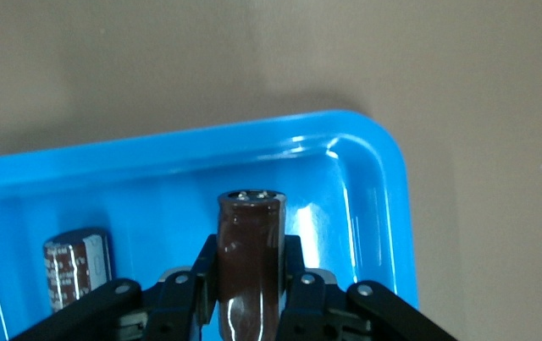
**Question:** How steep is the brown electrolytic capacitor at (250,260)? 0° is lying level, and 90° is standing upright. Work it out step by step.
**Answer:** Ends: upper (253,190); lower (248,340)
Axis, lower to upper (right, down, forward): [0.03, -1.00, -0.07]
Up: [0.04, 0.18, -0.98]
Result: 6°

